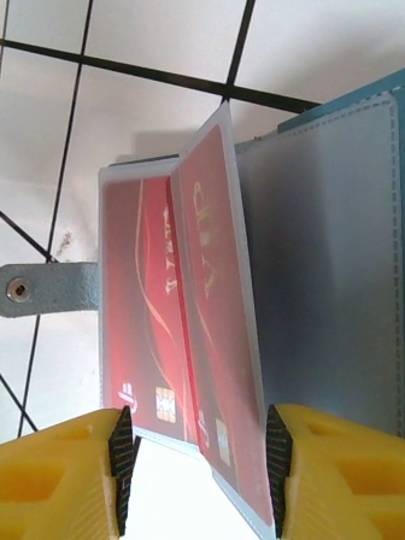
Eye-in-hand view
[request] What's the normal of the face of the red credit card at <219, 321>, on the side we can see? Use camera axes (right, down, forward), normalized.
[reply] [-0.95, 0.11, -0.28]
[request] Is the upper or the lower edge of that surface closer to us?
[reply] upper
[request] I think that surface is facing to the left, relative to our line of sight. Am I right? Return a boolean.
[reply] true
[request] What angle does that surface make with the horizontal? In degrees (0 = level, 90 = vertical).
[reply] 28°
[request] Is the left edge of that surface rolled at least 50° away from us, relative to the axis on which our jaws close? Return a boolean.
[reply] true
